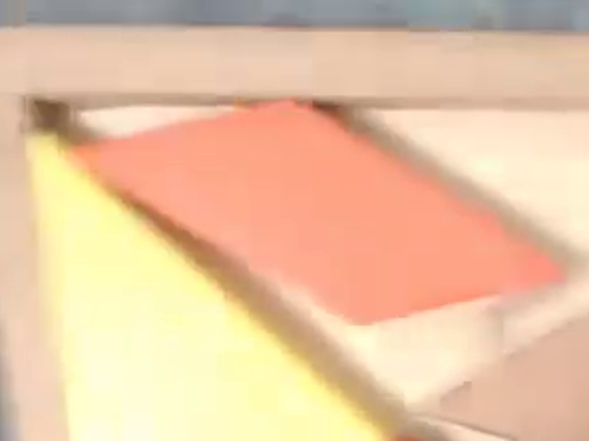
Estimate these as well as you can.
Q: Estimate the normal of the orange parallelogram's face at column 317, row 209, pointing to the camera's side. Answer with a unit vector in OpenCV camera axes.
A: (-0.23, -0.10, -0.97)
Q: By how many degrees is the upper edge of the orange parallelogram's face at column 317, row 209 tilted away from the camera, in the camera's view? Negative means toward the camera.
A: 6
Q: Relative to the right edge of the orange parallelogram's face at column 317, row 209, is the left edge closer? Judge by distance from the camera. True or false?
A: false
